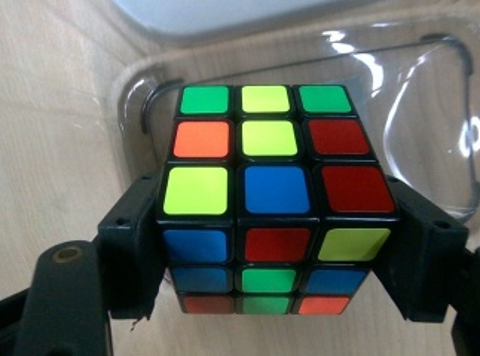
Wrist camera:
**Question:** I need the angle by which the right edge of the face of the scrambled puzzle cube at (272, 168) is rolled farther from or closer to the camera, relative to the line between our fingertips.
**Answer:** 1 deg closer to the camera

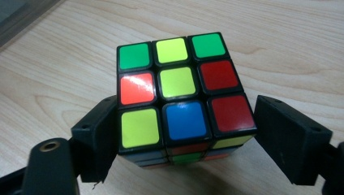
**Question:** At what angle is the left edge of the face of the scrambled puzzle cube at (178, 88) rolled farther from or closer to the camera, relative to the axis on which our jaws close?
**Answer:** 3 deg farther from the camera

